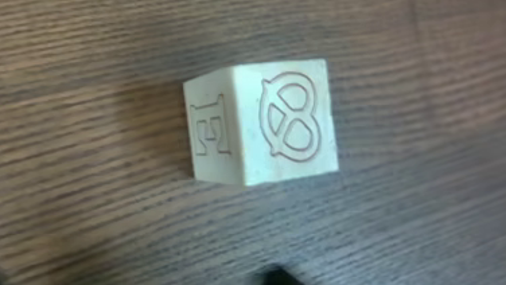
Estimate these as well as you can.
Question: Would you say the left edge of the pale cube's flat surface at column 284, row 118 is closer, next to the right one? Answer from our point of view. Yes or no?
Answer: yes

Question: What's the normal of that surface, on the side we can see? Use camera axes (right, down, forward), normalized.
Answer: (0.49, -0.06, -0.87)

